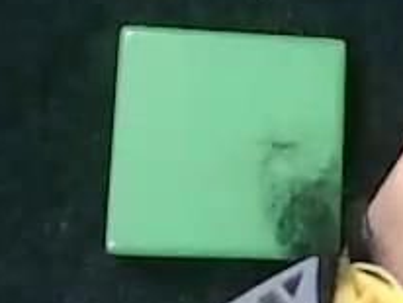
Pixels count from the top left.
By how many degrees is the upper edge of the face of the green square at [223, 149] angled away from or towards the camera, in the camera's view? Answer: away by 6°
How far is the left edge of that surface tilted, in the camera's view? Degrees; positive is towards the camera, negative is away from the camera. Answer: -3
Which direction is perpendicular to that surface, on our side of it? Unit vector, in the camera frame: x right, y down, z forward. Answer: (-0.08, -0.11, -0.99)
